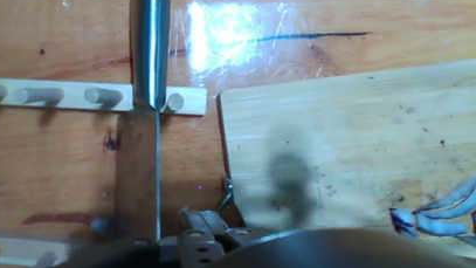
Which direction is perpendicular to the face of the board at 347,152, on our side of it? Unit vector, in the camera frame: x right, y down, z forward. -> [0.11, 0.04, -0.99]
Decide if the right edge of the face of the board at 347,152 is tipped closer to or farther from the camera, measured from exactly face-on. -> Farther.
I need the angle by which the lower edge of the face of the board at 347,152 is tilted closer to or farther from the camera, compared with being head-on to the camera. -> 4° farther.
